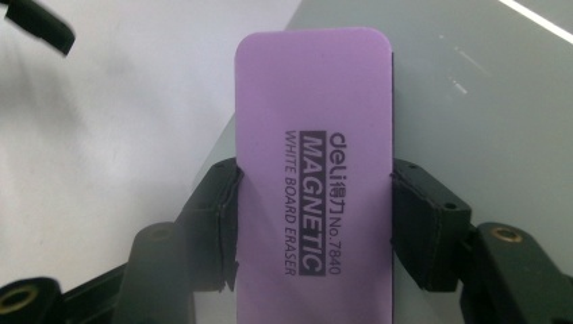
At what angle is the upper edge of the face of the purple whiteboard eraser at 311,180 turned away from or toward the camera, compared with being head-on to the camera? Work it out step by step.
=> Normal (right, down, forward): [-0.12, 0.03, -0.99]
Result: Toward by 5 degrees
